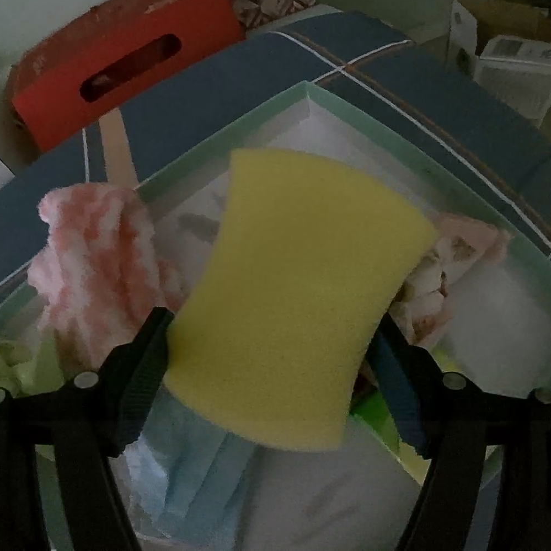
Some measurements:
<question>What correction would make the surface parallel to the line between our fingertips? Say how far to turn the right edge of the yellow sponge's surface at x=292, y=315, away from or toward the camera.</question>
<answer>turn it away from the camera by 11°</answer>
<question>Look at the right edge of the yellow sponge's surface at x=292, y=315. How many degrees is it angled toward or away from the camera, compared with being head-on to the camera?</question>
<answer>toward by 6°</answer>
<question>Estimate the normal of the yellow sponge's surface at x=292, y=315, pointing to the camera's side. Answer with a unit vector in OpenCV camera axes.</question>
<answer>x=-0.15, y=-0.08, z=-0.98</answer>
